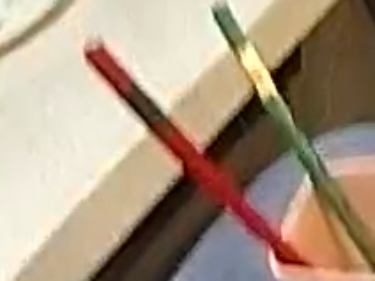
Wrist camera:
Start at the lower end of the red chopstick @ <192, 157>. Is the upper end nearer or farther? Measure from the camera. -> nearer
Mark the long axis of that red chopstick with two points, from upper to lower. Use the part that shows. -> <85, 43> and <303, 268>
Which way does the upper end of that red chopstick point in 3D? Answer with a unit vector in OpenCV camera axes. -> [-0.67, -0.69, -0.27]
